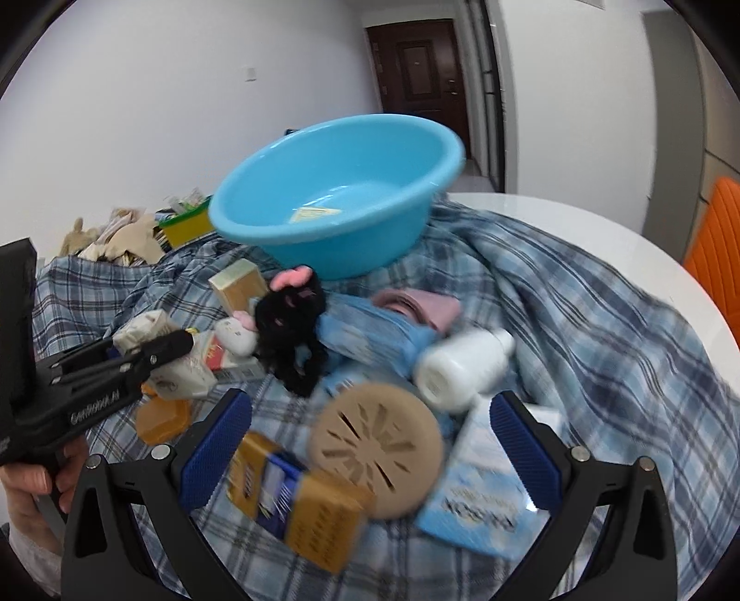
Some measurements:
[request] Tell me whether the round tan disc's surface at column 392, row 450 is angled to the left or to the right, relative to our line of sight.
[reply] Left
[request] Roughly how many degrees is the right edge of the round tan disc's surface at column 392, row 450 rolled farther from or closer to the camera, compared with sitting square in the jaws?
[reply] Closer by 27°
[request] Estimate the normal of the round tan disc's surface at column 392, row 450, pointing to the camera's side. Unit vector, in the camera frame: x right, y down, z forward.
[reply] (-0.44, -0.48, -0.76)
